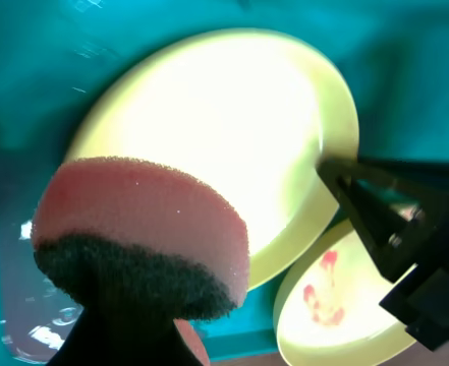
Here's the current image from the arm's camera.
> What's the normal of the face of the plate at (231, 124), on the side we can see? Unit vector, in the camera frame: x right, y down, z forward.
x=0.42, y=0.51, z=-0.75
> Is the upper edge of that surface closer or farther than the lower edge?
Closer
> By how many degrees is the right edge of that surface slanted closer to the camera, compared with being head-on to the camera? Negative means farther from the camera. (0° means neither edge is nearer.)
-29
